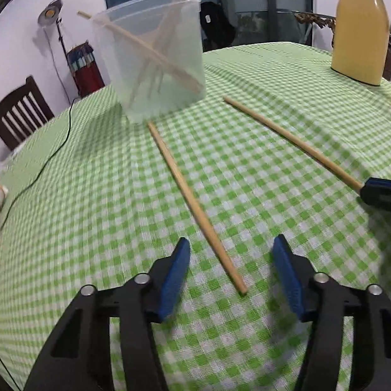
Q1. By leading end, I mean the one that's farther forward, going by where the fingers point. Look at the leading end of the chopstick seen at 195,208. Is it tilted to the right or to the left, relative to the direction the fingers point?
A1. left

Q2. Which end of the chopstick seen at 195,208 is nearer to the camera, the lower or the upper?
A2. lower

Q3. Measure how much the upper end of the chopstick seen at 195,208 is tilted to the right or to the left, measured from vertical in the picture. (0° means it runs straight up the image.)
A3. left by 29 degrees

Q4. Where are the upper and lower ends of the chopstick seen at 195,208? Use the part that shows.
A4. 150,121 and 246,293

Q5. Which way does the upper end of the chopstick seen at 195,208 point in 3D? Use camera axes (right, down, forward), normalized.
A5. x=-0.39, y=-0.67, z=0.63

